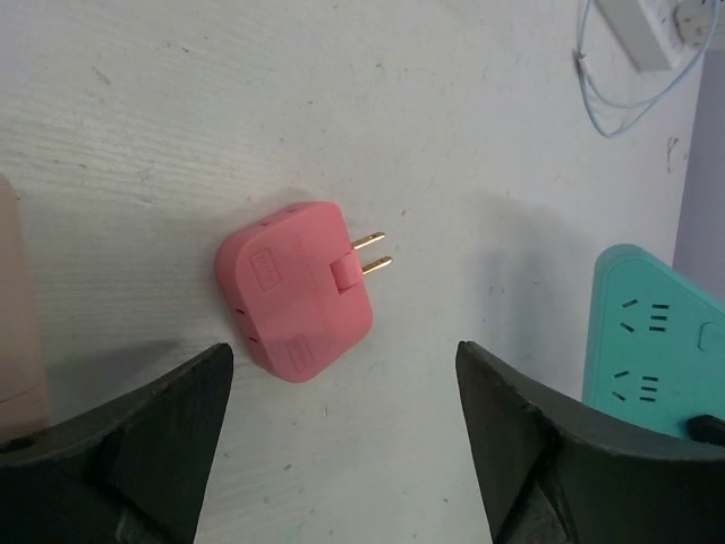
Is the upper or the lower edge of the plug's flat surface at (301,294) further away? lower
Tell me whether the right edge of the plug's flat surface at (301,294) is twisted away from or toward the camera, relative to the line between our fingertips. away
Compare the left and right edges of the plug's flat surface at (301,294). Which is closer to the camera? left
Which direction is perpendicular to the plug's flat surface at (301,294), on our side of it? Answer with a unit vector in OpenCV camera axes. (0.66, 0.12, -0.74)
